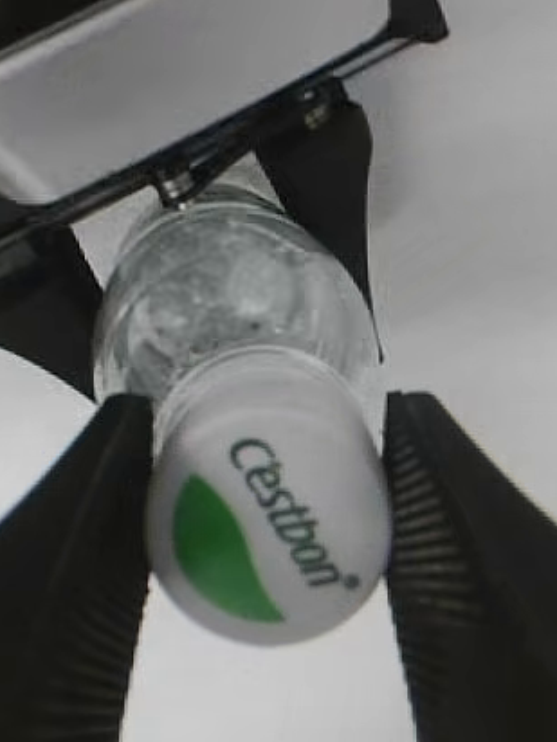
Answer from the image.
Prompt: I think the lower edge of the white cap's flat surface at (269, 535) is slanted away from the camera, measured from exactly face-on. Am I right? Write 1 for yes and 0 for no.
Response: 1

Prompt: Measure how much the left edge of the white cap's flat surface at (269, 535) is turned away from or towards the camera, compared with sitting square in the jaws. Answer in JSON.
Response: {"direction": "none", "degrees": 0}

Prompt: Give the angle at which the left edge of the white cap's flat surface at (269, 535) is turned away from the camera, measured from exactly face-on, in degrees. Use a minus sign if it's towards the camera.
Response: -1

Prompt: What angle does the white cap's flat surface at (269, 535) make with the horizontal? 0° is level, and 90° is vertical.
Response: 4 deg.

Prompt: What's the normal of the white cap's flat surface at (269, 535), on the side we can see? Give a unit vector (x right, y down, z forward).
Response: [0.03, 0.31, -0.95]

